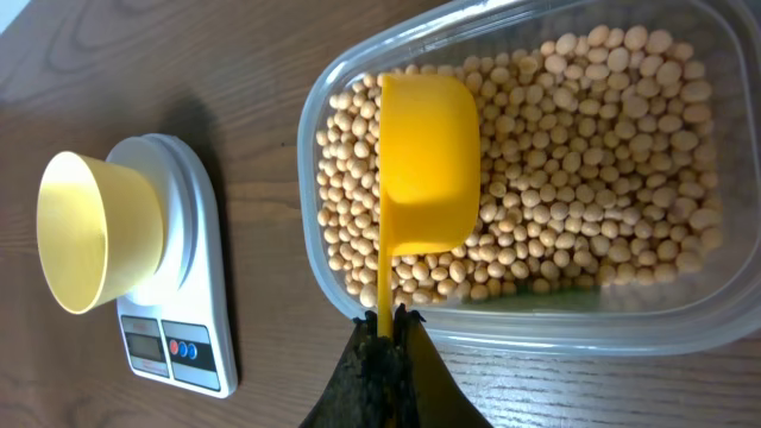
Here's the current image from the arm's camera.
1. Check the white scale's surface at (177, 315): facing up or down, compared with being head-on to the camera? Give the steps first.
Normal (right, down, forward): [-0.50, 0.16, -0.85]
Result: down
